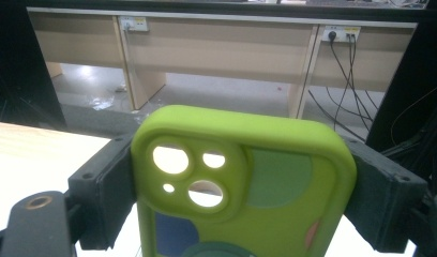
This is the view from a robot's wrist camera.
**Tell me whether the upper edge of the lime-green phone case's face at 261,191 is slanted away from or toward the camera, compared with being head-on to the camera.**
toward

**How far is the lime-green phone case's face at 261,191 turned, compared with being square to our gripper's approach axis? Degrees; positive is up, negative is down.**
-1

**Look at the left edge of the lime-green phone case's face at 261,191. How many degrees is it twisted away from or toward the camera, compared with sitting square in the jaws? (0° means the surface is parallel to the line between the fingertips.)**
6 deg away

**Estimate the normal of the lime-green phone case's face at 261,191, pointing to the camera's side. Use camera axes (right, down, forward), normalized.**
(-0.07, 0.32, -0.94)

